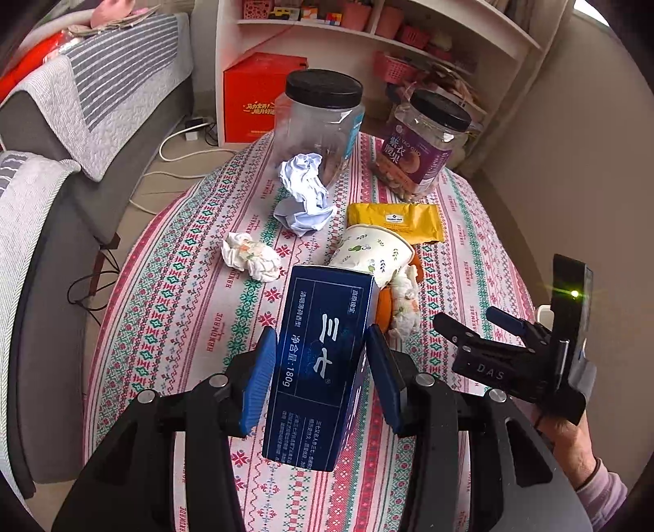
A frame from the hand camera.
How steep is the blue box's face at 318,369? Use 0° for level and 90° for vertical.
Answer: 24 degrees
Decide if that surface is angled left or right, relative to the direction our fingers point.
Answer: left
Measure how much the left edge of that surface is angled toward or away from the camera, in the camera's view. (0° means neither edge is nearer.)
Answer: 9 degrees away
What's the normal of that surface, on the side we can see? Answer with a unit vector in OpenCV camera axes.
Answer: (-0.13, -0.26, -0.96)
